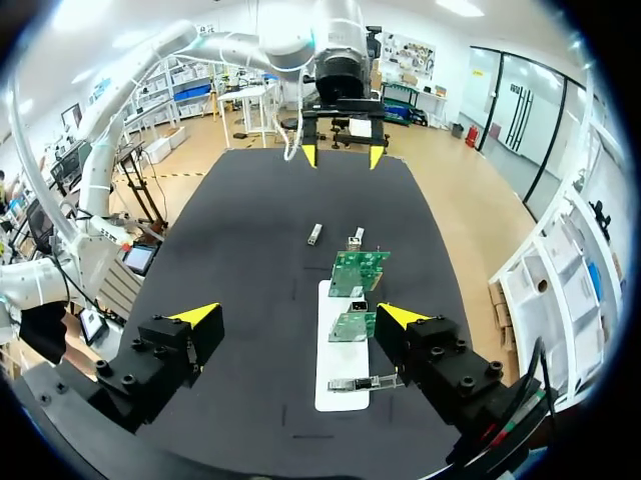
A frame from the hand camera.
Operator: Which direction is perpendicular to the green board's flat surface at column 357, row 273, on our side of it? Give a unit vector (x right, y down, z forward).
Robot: x=0.01, y=0.75, z=-0.66
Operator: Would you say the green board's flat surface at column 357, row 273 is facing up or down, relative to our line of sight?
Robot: Down
